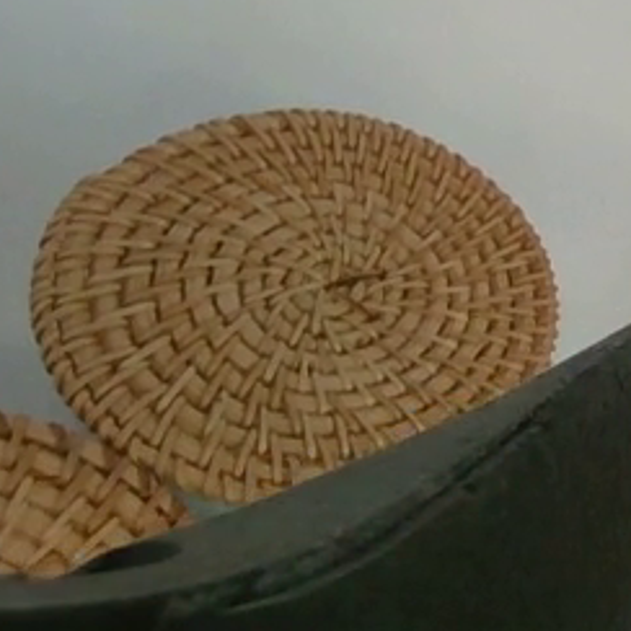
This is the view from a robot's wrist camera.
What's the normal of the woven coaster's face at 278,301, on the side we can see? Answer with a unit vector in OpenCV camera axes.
[0.18, -0.43, -0.88]
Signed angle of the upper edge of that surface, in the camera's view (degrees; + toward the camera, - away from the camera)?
-27
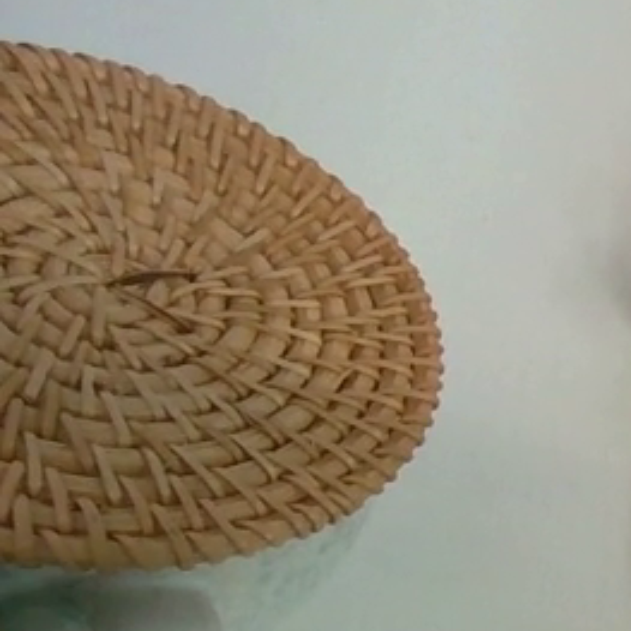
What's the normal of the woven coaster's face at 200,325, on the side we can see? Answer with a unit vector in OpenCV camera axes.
[0.26, -0.55, -0.79]
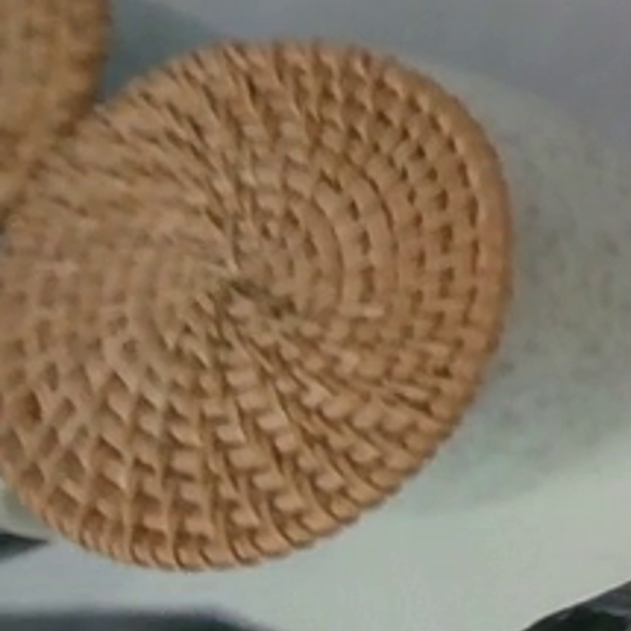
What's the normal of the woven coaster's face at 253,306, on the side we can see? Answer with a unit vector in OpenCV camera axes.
[-0.62, -0.20, -0.76]
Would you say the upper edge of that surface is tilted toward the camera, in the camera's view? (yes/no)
No.
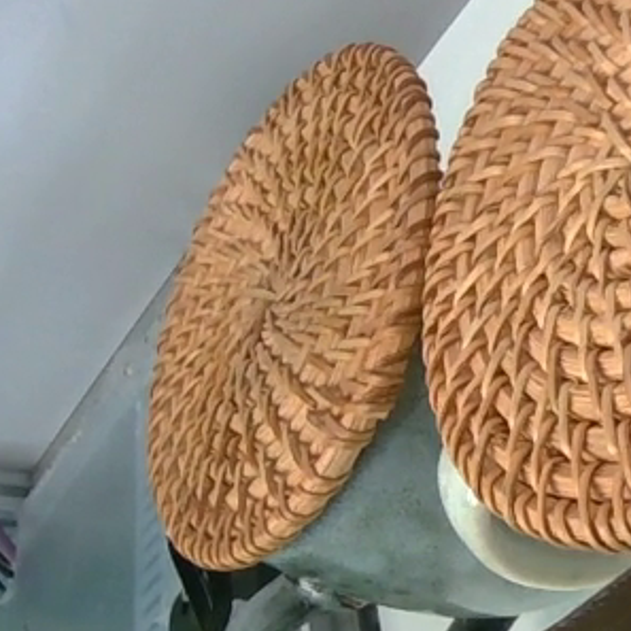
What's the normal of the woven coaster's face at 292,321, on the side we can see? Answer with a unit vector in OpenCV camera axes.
[-0.87, -0.26, -0.41]
